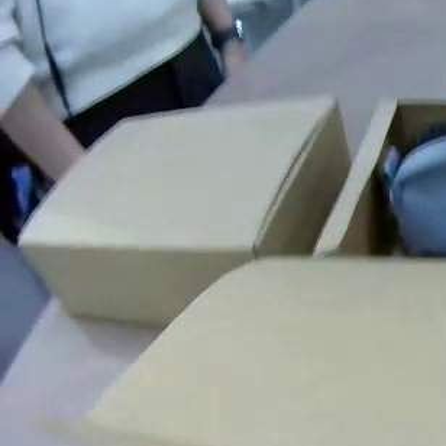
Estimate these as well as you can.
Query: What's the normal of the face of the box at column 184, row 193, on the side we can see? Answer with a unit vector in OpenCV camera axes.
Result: [-0.35, -0.74, -0.57]
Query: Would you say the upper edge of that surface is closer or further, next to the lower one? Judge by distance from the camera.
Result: further
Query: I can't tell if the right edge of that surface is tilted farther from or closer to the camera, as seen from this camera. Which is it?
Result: closer
